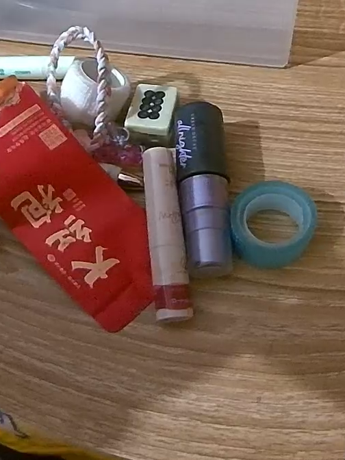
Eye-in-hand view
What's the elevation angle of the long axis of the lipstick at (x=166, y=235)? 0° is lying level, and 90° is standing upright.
7 degrees

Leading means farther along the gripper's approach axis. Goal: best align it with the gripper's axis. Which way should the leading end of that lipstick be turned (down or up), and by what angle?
turn it down by 28 degrees

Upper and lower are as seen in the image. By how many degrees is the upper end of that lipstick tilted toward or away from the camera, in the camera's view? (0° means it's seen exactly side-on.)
away by 20 degrees

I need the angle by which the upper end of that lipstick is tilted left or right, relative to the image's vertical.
left by 5 degrees

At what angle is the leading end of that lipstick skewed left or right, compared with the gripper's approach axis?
left by 6 degrees

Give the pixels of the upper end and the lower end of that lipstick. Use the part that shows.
(x=158, y=147) and (x=174, y=322)

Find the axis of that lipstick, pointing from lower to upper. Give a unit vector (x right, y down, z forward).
x=-0.09, y=-0.94, z=0.34

